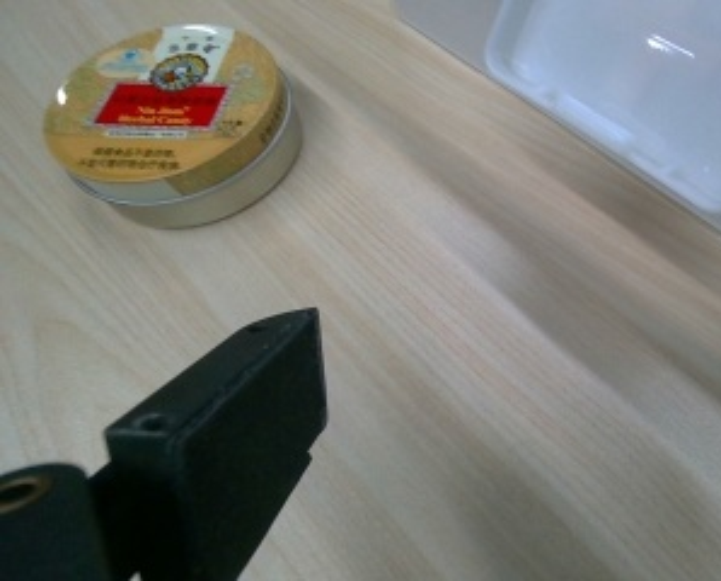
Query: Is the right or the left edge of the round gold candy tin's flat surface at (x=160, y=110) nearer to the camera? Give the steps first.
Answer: Normal (right, down, forward): x=-0.25, y=-0.48, z=-0.84
Result: The right edge.
